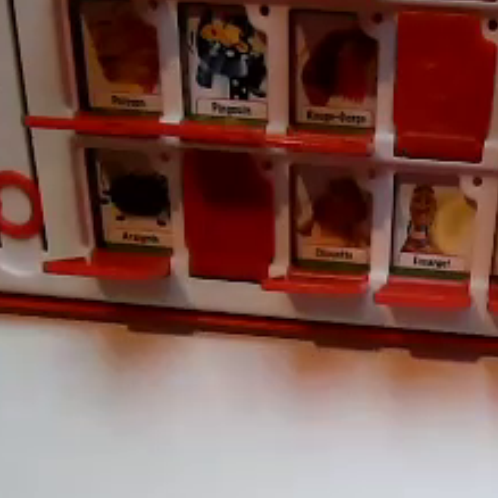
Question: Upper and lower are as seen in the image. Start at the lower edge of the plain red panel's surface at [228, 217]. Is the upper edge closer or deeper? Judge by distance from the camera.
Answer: Closer.

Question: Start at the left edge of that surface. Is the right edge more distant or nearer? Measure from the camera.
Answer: Nearer.

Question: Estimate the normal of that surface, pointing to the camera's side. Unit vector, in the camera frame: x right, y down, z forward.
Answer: x=-0.25, y=0.24, z=-0.94

